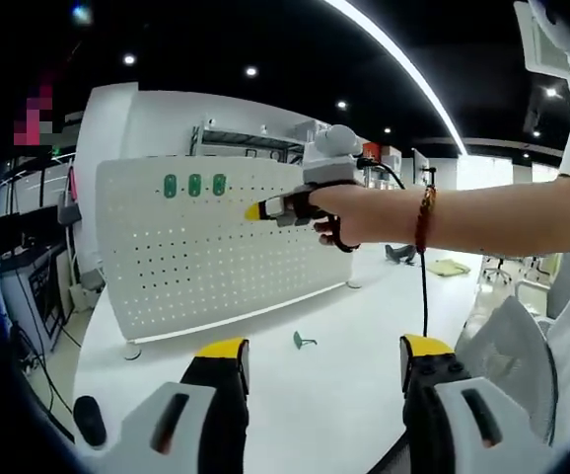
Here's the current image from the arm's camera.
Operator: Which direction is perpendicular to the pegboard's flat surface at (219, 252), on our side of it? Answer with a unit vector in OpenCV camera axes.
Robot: [0.55, 0.17, -0.82]
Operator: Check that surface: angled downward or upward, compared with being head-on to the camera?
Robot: downward
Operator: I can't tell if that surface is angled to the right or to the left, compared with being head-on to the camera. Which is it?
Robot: to the right
